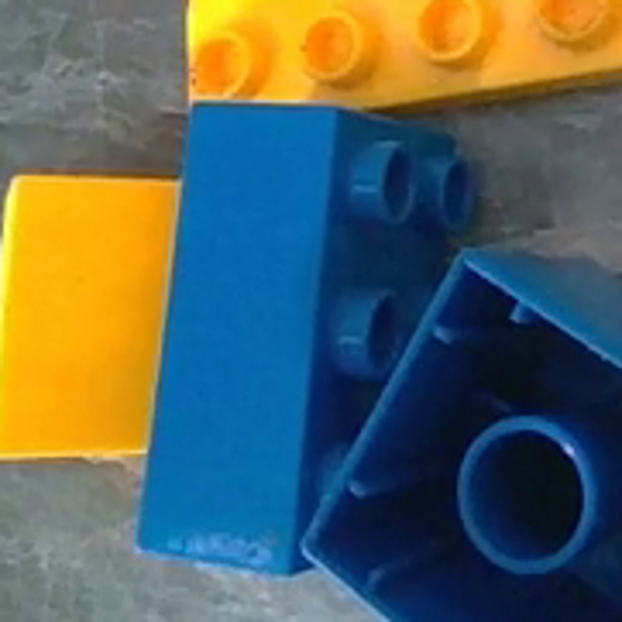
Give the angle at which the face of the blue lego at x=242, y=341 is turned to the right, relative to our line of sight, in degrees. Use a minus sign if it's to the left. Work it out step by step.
Normal (right, down, forward): [-0.48, 0.00, -0.87]
Result: -32
